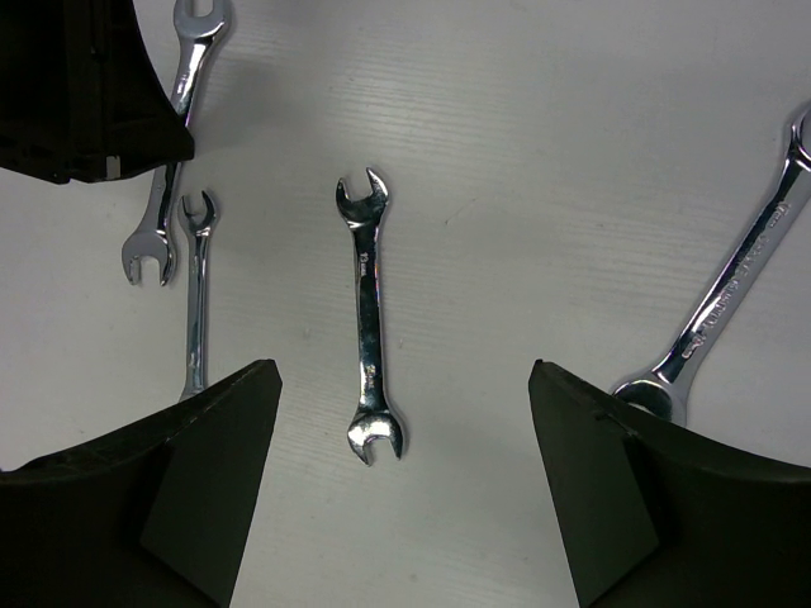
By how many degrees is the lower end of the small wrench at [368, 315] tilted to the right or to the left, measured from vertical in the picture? 3° right
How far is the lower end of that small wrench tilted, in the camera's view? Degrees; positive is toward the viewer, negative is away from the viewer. -5
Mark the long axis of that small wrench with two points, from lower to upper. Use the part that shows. [376, 463] and [361, 169]
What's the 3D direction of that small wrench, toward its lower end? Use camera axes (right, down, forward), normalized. [0.05, 1.00, 0.06]
